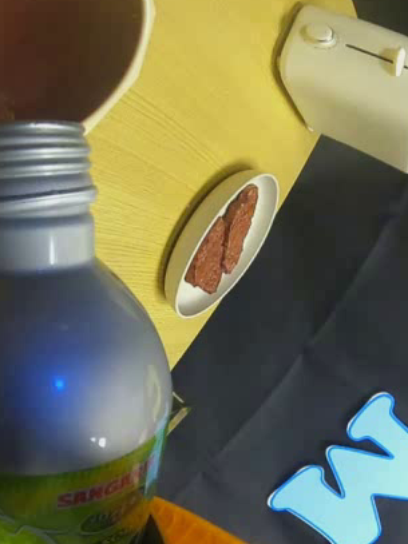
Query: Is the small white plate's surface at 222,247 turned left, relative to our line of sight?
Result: no
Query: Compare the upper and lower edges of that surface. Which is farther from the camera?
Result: the lower edge
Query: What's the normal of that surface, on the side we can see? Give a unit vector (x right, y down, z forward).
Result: [0.82, 0.44, -0.37]
